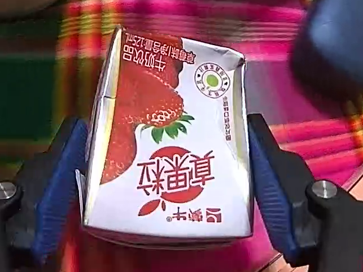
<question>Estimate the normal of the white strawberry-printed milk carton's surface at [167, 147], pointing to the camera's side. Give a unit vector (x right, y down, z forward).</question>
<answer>[0.28, -0.31, -0.91]</answer>
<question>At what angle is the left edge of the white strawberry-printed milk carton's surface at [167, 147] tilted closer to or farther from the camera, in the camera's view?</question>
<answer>15° closer.</answer>
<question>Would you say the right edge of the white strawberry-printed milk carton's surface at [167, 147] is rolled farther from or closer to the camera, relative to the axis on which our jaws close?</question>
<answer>Farther.</answer>
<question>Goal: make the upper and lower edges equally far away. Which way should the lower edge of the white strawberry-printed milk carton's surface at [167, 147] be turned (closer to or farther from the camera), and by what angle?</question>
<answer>Turn it 17° farther from the camera.</answer>
